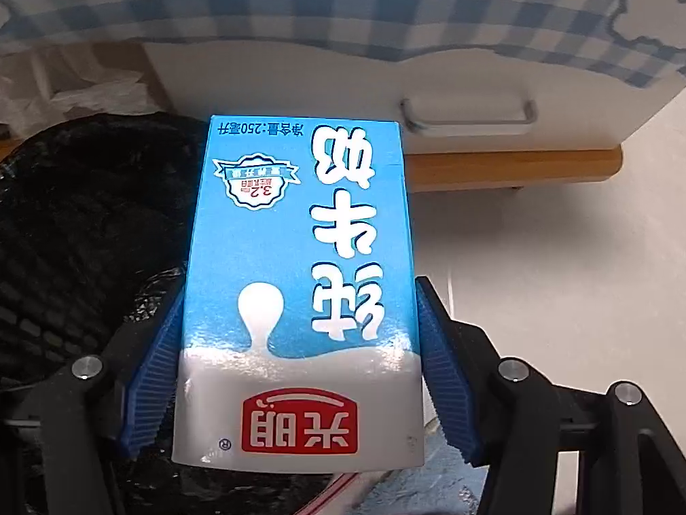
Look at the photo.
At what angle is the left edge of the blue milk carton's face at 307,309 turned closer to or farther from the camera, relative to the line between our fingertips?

Closer by 2°

